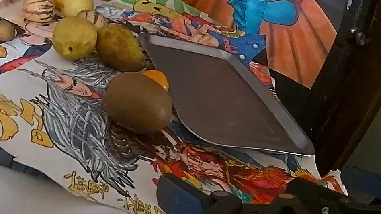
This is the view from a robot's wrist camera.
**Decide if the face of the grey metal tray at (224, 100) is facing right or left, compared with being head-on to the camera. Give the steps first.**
Normal (right, down, forward): (0.36, -0.82, -0.45)
Result: right

